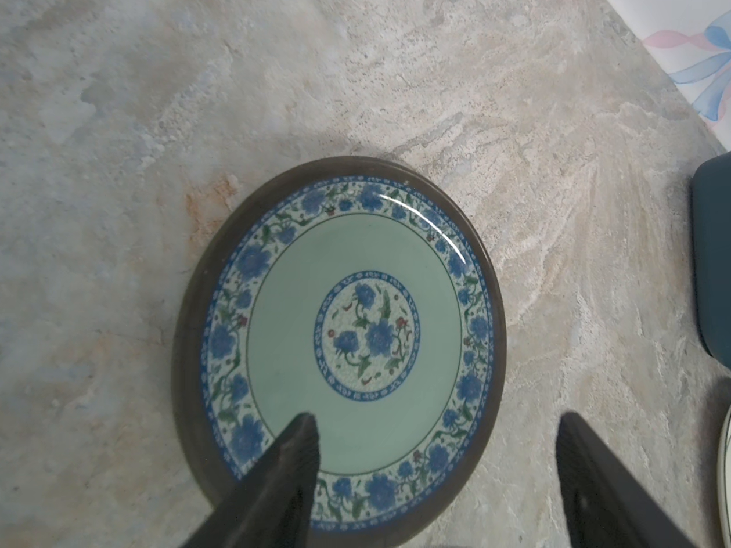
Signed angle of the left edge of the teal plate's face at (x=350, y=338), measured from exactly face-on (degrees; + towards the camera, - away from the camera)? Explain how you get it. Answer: Normal (right, down, forward): [0.45, -0.09, -0.89]
Result: 25
